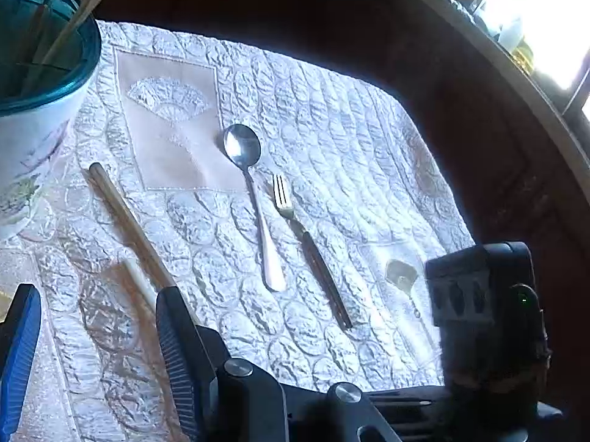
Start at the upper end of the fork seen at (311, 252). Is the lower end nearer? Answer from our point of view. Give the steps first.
Ends: lower (348, 329); upper (268, 178)
Axis, upper to lower (right, down, forward): x=0.49, y=0.81, z=-0.32
Result: yes
